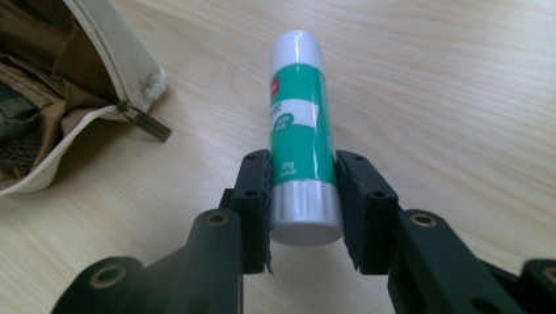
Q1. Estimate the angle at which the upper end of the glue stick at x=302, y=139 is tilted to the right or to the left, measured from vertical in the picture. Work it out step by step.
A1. Ends: upper x=299, y=30; lower x=305, y=245
Result: left by 2 degrees

